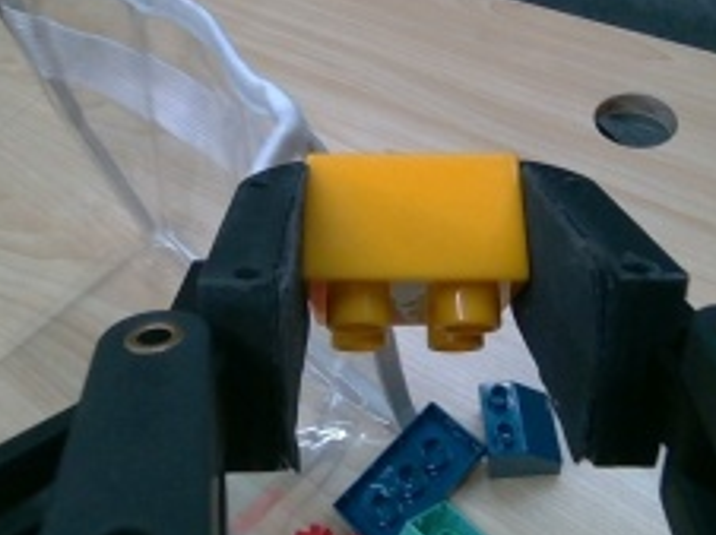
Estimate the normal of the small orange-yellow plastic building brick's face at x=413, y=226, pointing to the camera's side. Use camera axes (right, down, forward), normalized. [-0.01, -0.25, -0.97]
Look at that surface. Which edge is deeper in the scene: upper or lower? upper
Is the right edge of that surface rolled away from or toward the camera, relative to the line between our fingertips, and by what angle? toward by 1 degree
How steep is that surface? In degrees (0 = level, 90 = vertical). 21 degrees
